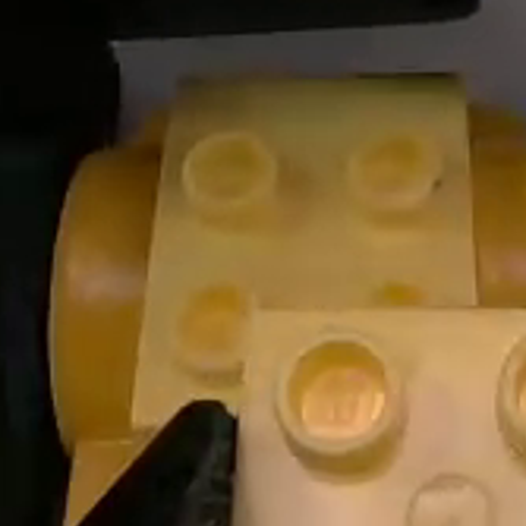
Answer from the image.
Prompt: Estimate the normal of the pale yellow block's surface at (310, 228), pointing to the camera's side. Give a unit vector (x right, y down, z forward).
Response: (-0.10, -0.41, -0.91)

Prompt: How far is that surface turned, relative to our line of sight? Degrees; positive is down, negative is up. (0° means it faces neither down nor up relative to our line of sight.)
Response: -26

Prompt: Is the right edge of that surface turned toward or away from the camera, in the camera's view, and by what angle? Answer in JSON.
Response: {"direction": "toward", "degrees": 4}

